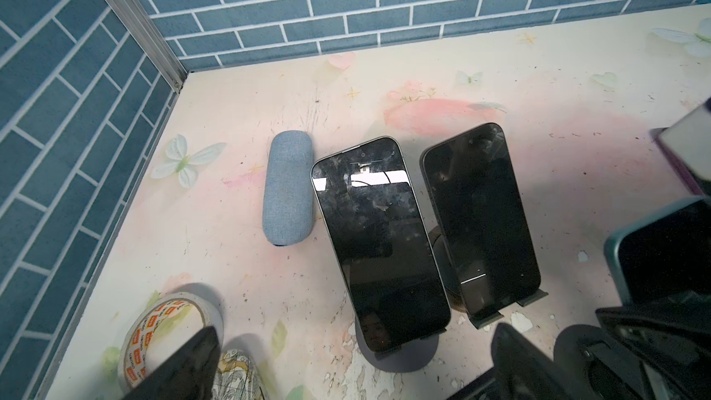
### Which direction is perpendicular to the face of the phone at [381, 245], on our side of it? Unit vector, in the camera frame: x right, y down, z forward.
[0.05, 0.10, -0.99]

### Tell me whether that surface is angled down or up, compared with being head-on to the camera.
Down.

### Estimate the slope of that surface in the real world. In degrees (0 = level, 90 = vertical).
37 degrees.

